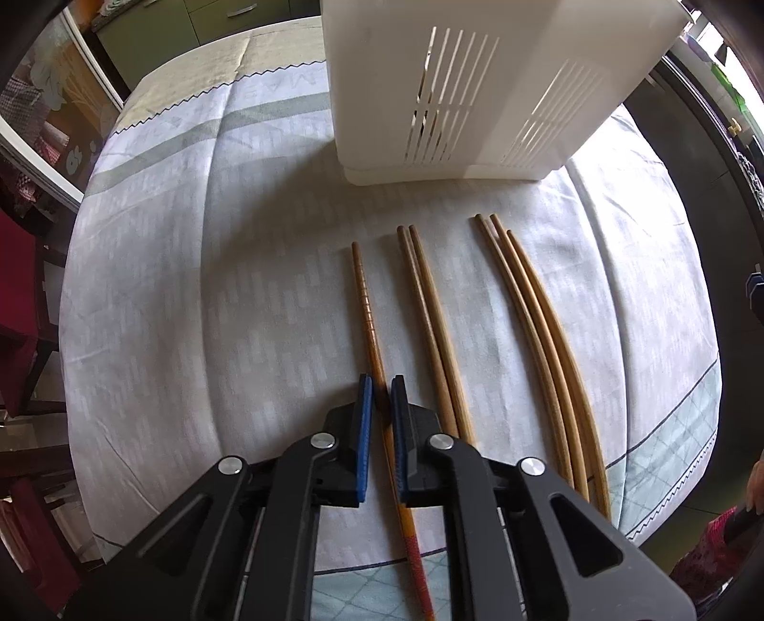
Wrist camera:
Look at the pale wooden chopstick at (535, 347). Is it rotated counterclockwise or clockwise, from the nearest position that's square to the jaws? counterclockwise
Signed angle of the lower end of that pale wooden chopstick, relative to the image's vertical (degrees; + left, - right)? -18
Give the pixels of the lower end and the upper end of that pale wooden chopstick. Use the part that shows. (569, 487) and (479, 213)
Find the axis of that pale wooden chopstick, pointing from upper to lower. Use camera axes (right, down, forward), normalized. x=0.33, y=0.93, z=-0.17
